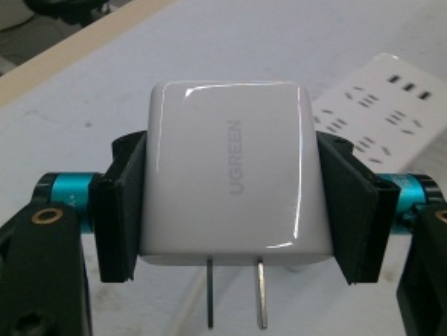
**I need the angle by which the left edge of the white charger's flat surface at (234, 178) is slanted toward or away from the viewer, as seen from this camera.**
5 deg toward the viewer

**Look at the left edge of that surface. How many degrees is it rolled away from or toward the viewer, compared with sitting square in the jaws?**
1 deg away from the viewer

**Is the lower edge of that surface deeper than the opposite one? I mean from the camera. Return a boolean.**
false

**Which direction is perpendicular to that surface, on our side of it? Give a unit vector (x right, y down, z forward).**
[0.06, -0.35, -0.94]

